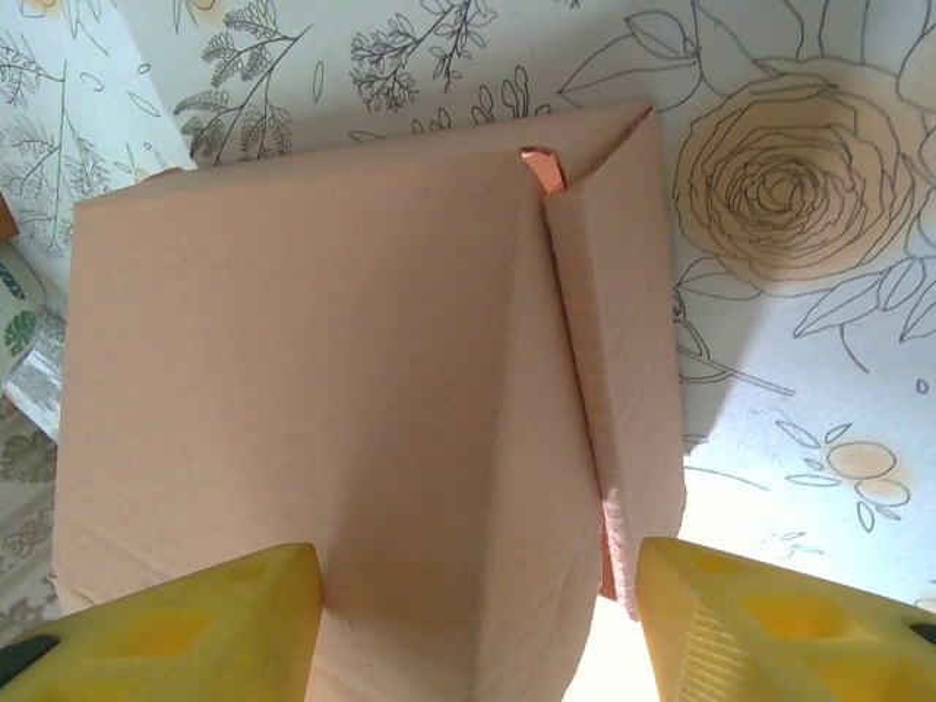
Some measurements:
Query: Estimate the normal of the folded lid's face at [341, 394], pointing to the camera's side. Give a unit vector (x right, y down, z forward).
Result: (-0.58, 0.02, -0.82)
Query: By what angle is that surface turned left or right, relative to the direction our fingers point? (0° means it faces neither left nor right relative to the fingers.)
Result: left by 37 degrees
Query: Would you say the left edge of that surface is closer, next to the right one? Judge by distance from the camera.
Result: no
